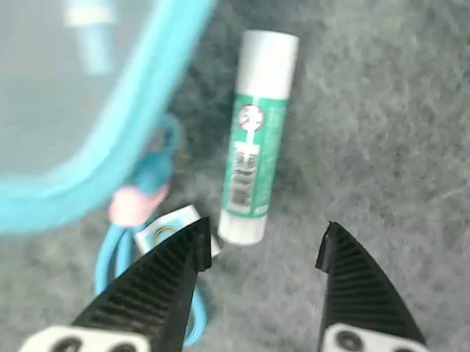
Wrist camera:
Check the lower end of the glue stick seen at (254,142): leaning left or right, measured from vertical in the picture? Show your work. Ends: lower (239,245); upper (270,31)
Result: left
